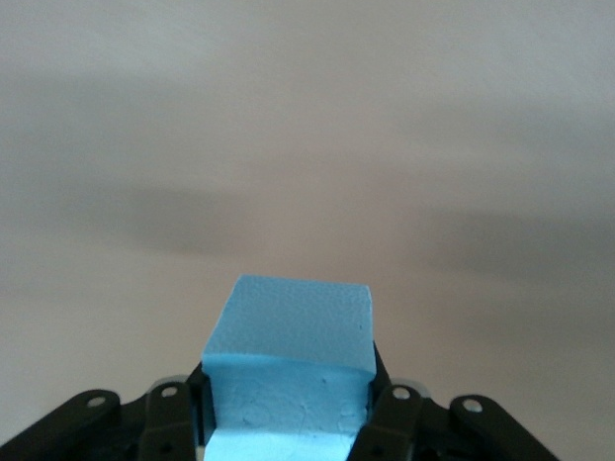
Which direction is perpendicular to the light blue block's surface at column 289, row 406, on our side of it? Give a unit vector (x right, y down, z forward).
x=-0.07, y=0.27, z=-0.96
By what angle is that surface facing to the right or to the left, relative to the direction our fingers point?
3 degrees to the left
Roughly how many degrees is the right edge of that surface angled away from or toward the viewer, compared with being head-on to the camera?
8 degrees toward the viewer
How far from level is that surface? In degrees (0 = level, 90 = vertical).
6 degrees
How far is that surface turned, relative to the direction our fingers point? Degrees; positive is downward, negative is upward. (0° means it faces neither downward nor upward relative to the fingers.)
10
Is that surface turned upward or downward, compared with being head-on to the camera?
Downward
